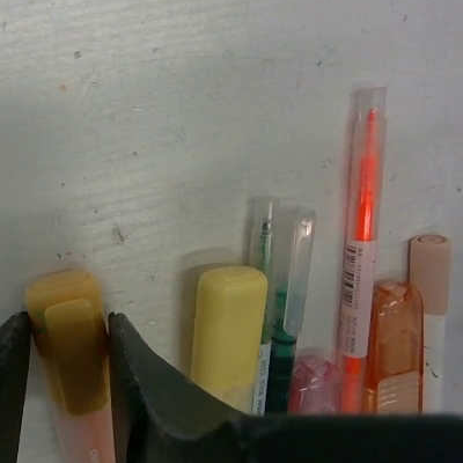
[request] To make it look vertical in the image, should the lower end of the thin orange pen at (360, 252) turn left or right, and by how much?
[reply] turn it 4 degrees right
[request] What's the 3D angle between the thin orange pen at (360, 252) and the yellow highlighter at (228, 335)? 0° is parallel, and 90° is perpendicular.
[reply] 5 degrees
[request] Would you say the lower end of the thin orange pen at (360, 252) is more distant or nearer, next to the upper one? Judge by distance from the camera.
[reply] more distant
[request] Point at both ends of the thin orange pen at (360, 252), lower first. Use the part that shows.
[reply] (348, 413) and (370, 88)
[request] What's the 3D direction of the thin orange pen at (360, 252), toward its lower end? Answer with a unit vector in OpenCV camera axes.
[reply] (0.03, 0.96, 0.29)
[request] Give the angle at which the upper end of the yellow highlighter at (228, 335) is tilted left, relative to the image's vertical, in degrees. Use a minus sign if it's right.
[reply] -4
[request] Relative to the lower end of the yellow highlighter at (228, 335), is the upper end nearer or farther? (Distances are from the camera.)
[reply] nearer
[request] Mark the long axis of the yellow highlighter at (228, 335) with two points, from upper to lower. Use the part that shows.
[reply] (232, 265) and (223, 408)
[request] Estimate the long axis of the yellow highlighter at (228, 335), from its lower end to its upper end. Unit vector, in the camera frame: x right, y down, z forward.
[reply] (0.05, -0.97, -0.25)
